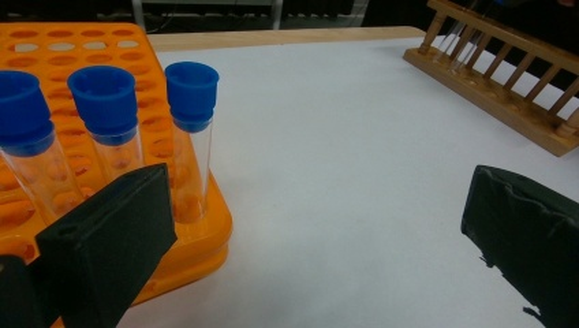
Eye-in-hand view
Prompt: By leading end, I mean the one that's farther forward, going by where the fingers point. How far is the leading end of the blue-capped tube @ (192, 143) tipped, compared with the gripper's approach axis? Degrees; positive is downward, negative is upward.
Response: 62

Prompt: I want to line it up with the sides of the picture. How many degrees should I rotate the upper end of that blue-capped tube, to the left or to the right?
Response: Turn it left by 1°

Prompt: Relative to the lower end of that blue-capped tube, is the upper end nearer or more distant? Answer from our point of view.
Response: Nearer

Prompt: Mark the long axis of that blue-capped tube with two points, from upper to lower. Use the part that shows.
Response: (193, 62) and (191, 222)

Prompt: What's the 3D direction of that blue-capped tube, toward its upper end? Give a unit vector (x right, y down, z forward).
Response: [0.24, -0.68, -0.69]

